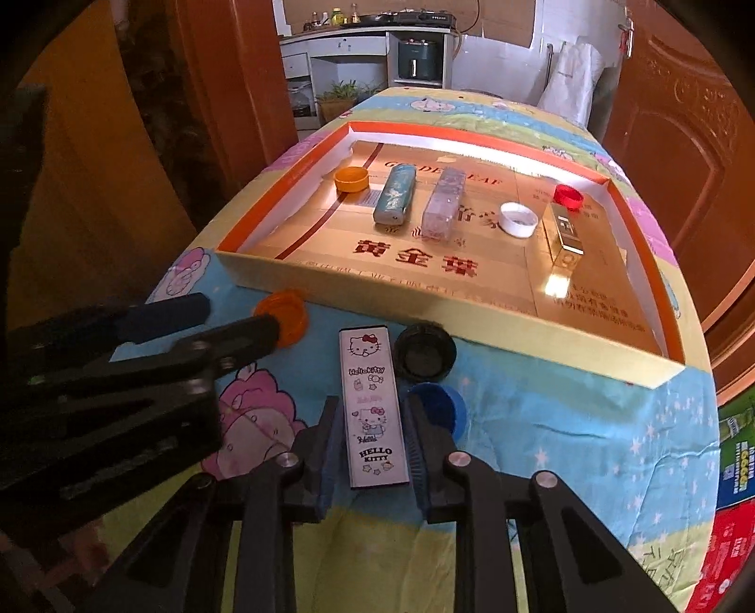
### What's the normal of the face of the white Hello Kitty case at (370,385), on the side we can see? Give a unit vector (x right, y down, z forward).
x=0.00, y=-0.61, z=-0.79

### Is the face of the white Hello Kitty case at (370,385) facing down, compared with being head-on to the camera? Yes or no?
no

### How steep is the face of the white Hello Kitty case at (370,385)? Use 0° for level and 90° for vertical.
3°

